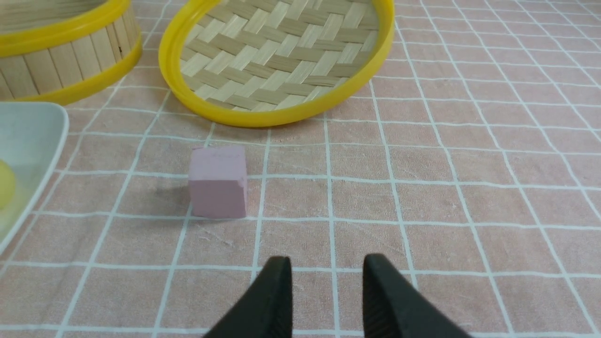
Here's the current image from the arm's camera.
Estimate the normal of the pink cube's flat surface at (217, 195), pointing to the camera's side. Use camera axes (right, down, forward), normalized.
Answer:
[0.00, 0.67, -0.74]
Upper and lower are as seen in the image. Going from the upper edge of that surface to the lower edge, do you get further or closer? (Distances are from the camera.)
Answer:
Further
